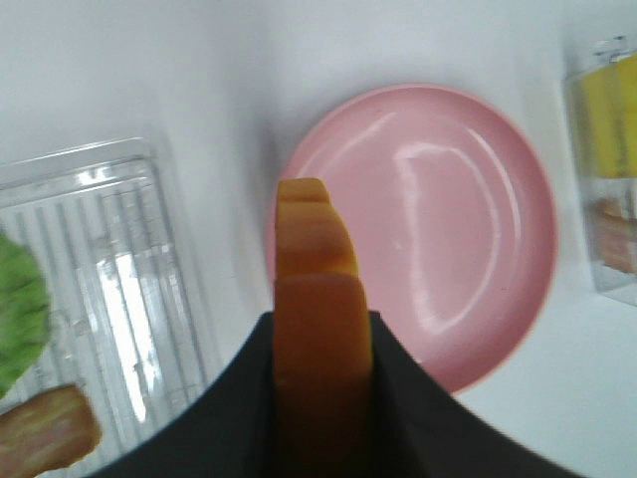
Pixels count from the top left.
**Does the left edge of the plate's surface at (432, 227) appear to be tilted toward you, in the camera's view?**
Yep.

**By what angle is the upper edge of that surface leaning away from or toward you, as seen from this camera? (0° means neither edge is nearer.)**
Toward me by 4 deg.

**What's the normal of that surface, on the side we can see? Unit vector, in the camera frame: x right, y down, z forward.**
[0.24, 0.09, -0.97]

